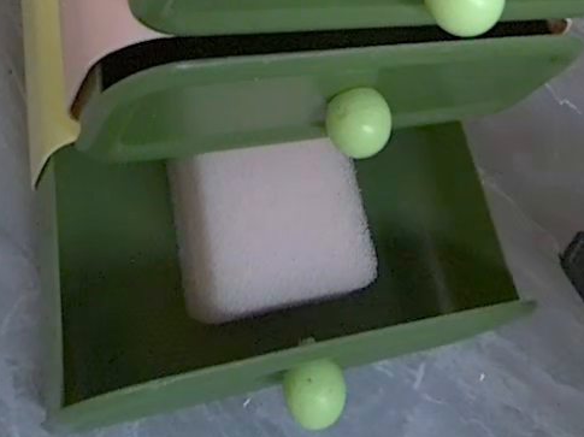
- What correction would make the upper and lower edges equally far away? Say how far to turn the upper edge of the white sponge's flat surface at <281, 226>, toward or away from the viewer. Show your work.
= Normal (right, down, forward): [0.31, -0.13, -0.94]
Result: turn it 7 degrees toward the viewer
